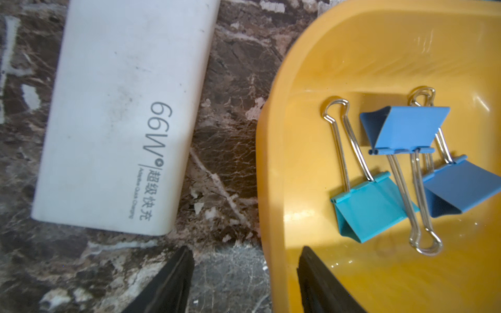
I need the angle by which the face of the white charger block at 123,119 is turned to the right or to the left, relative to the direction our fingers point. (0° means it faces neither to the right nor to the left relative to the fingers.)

13 deg to the right

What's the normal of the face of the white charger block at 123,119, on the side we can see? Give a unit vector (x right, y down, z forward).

[0.24, 0.07, -0.97]

